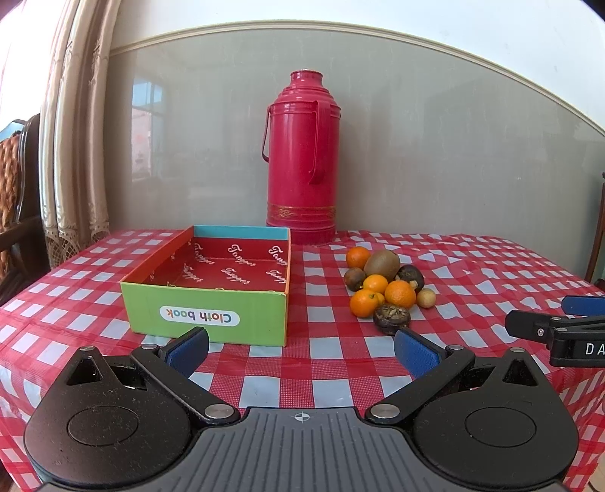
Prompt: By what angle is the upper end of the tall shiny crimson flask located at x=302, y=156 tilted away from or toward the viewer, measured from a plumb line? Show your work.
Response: Ends: upper x=301, y=69; lower x=303, y=245
Axis, lower to upper (right, down, forward): (-0.01, -0.95, -0.30)
Up: (0.04, -0.95, -0.31)
Result: 0°

